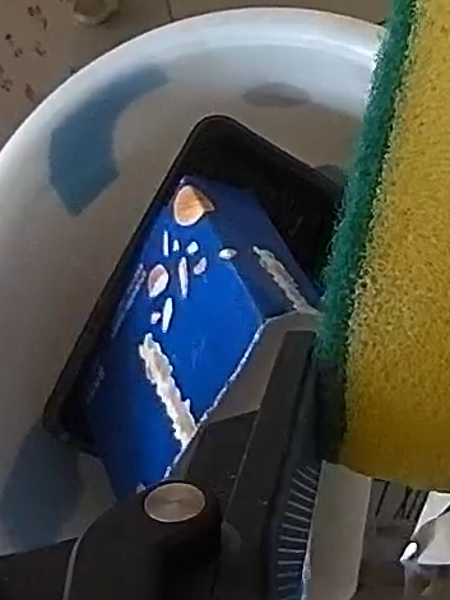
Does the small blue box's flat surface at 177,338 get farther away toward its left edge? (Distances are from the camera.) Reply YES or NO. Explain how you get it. Normal (right, down, forward): (-0.79, -0.09, -0.60)
Result: YES
